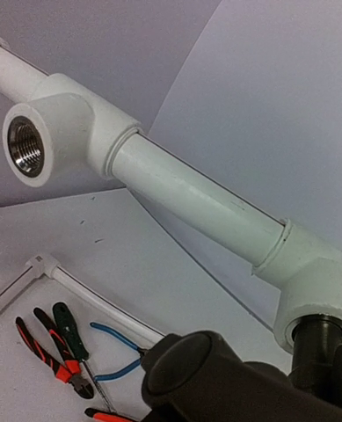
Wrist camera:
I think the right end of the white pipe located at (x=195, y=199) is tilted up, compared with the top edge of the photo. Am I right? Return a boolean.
false
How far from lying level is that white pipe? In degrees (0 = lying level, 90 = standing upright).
1 degree
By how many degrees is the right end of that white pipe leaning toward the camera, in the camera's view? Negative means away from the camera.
6
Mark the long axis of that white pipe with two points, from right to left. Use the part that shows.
(x=273, y=248) and (x=119, y=148)
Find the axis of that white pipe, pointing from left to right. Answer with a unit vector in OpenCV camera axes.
(0.83, 0.54, -0.14)
